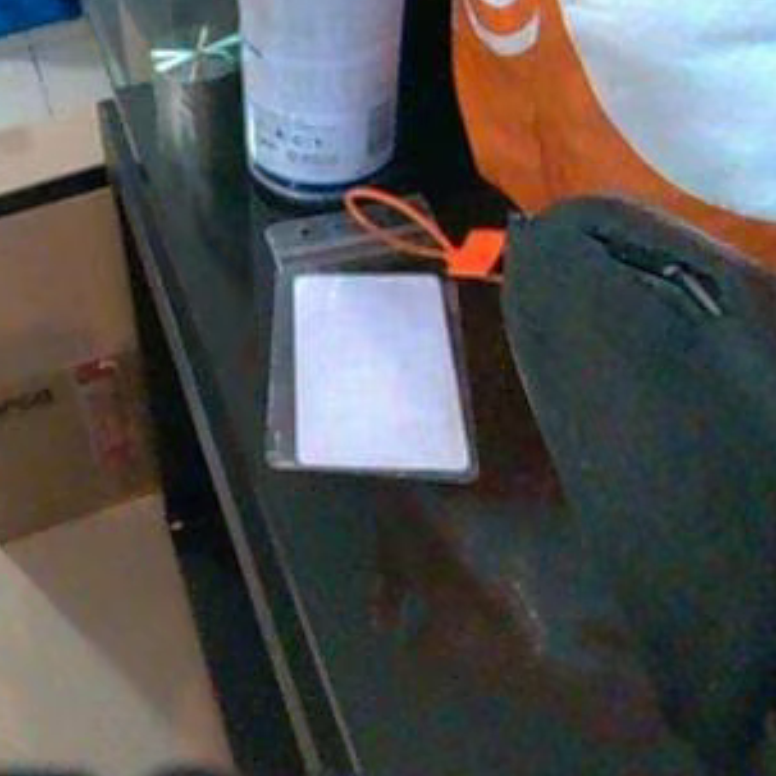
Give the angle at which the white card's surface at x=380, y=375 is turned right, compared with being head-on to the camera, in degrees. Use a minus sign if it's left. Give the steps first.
Normal (right, down, forward): [0.07, -0.59, -0.80]
Result: 5
